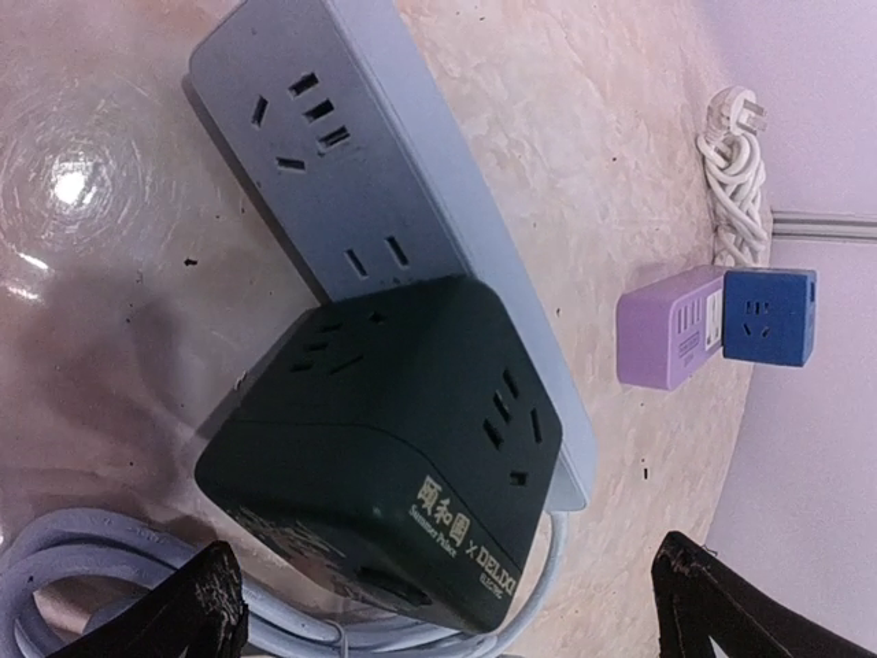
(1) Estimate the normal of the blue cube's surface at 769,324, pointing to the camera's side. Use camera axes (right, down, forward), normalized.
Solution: [-0.77, 0.14, -0.62]
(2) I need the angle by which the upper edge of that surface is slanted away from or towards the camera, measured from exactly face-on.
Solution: 8° towards the camera
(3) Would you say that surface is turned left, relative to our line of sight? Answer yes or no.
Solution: yes
